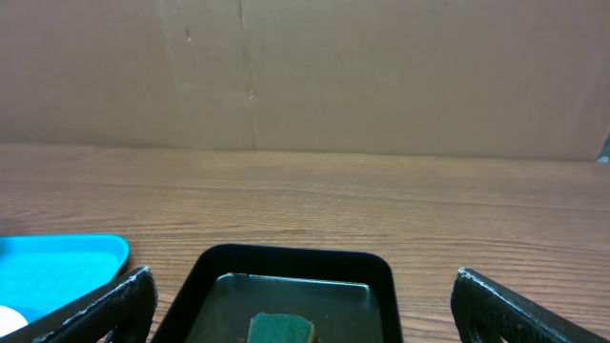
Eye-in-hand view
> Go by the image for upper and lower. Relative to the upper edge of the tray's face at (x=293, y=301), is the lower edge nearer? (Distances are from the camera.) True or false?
true
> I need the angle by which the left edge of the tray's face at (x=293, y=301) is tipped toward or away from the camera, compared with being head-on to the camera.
away from the camera by 3°
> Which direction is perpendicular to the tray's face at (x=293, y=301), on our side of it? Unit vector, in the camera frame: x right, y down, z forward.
[-0.02, -0.89, -0.46]
